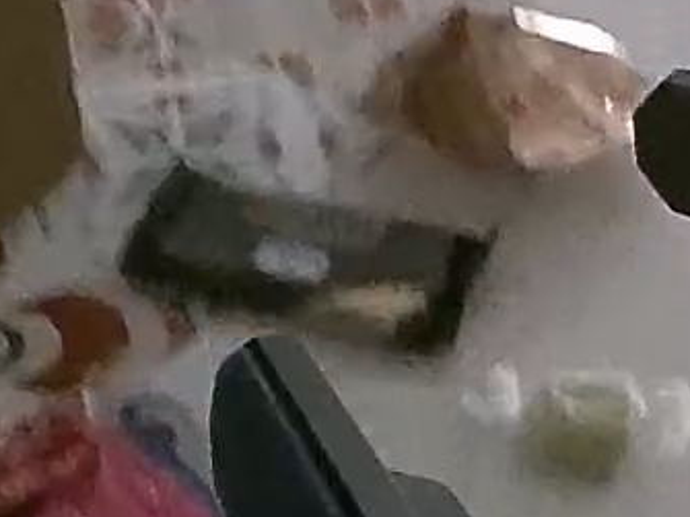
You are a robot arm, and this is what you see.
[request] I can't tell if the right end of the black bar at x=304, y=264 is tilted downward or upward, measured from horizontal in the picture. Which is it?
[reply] Downward
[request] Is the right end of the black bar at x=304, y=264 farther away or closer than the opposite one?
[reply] Closer
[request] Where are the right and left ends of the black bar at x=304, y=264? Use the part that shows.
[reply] x=478, y=306 and x=130, y=221
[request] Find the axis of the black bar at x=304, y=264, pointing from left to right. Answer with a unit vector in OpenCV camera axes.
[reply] [0.93, 0.23, -0.29]
